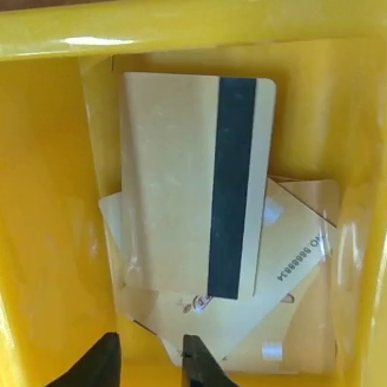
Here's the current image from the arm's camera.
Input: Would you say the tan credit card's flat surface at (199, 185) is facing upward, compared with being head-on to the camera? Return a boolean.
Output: False
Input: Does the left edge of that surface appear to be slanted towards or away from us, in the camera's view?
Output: Away from us
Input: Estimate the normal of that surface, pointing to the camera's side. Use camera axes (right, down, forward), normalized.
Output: [-0.22, 0.34, -0.91]
